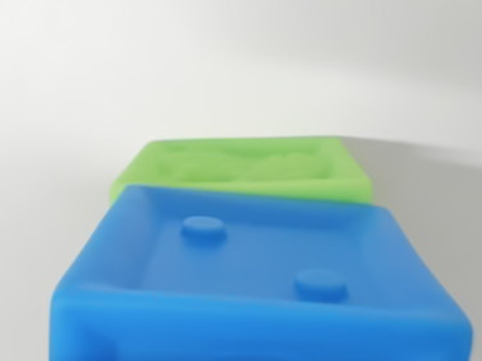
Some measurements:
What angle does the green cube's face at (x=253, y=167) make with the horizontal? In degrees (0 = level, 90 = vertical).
88 deg.

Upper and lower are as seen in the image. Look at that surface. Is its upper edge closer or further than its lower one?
Further.

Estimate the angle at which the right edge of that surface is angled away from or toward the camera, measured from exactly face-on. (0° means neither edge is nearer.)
Toward by 3 deg.

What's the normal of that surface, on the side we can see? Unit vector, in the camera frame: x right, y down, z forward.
(-0.02, -0.96, -0.26)

